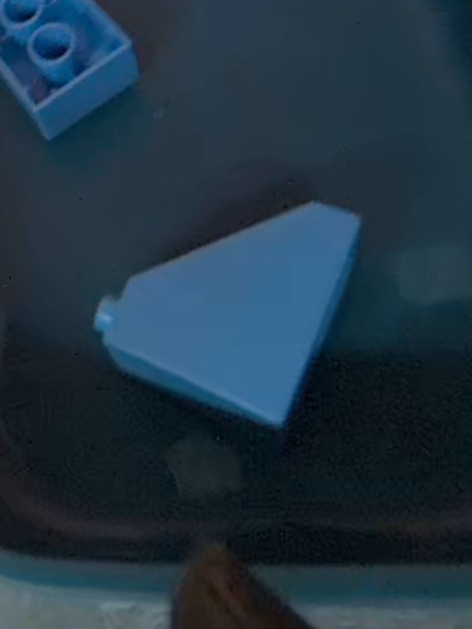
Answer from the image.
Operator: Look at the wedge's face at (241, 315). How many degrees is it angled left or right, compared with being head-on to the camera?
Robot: 0°
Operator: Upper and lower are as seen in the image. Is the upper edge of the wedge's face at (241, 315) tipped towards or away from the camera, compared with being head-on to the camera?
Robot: away from the camera
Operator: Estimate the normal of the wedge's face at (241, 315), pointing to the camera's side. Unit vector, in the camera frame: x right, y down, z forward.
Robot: [-0.01, -0.27, -0.96]
